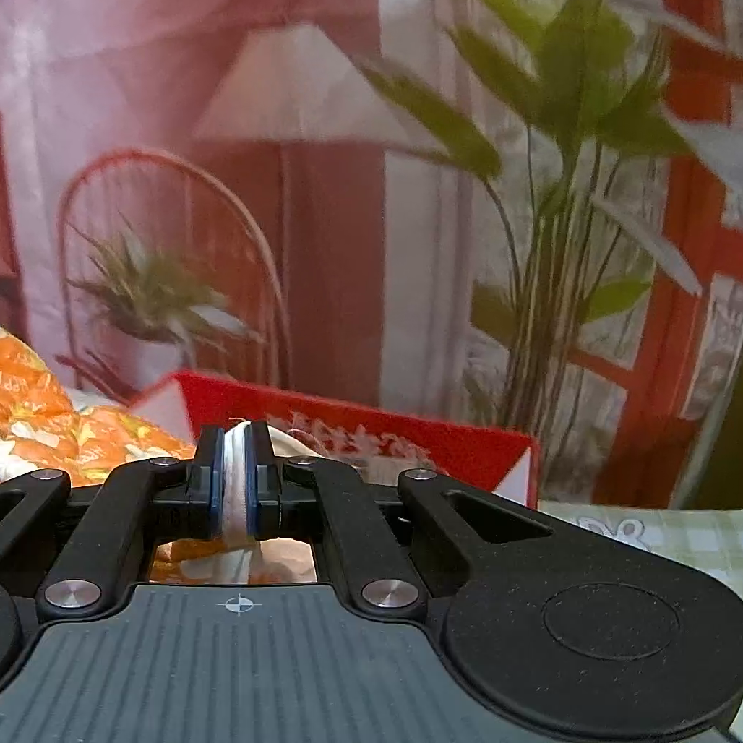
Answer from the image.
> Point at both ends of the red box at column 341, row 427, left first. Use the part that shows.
column 136, row 379 and column 545, row 465
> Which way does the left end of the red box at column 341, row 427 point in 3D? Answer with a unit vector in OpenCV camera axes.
(-0.96, -0.17, 0.22)
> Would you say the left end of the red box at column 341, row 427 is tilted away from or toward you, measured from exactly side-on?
Away
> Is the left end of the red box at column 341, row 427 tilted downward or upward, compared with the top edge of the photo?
Up
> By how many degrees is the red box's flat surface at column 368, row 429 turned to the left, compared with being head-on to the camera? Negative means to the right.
18
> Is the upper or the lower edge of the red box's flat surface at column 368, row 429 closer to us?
Upper
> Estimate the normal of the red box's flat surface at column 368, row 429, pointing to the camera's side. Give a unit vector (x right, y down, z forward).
(-0.27, 0.33, -0.90)
